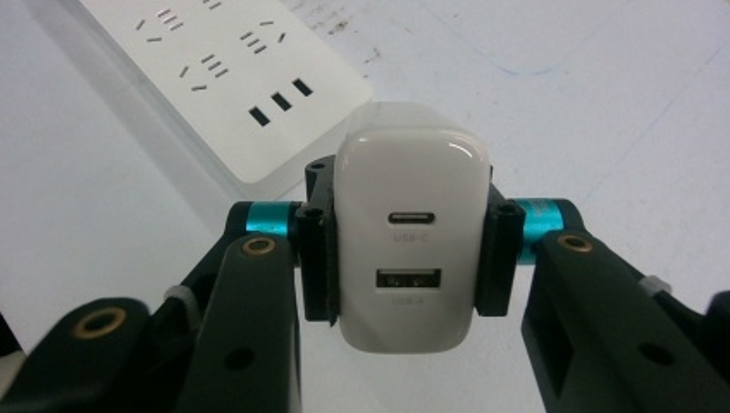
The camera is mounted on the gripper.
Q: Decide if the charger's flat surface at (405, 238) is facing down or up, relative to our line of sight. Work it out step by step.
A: Normal (right, down, forward): [0.05, 0.32, -0.95]
Result: Down
